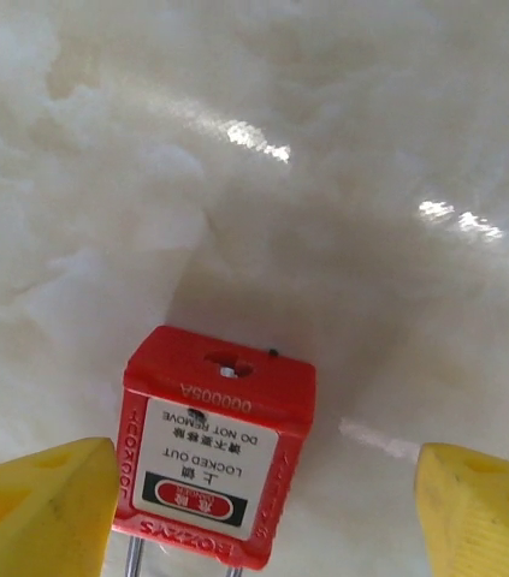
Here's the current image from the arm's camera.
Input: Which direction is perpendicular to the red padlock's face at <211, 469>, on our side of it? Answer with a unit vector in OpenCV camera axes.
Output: [-0.14, 0.31, -0.94]
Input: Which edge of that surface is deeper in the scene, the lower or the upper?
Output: lower
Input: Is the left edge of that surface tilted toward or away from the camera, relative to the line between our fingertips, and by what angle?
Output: away by 6 deg
